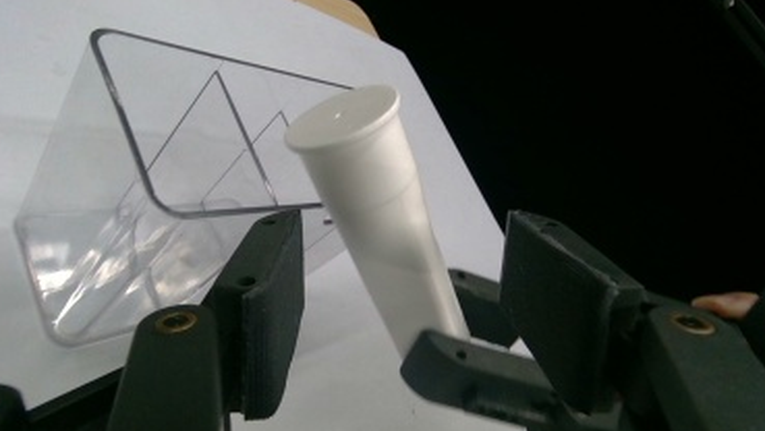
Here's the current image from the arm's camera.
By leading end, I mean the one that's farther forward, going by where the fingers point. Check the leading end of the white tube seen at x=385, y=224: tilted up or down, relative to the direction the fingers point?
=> Down
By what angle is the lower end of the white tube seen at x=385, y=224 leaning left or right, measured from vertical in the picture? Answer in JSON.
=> {"direction": "right", "degrees": 24}
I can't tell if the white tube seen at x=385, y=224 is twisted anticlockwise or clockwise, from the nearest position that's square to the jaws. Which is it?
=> Anticlockwise
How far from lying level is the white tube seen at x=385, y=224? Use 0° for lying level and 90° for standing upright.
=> 26°
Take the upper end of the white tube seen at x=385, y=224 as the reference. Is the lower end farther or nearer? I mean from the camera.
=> Farther
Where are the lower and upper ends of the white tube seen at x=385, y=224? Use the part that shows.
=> x=439, y=348 and x=330, y=98
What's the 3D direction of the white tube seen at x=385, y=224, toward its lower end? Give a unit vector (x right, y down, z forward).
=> (0.33, 0.74, 0.59)
